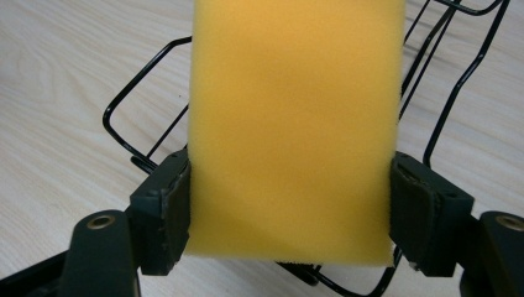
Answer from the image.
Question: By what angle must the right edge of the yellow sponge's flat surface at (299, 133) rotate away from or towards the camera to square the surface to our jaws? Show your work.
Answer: Normal (right, down, forward): [-0.04, 0.07, -1.00]
Line between the fingertips: [1.00, 0.01, 0.01]
Result: turn it 3° away from the camera

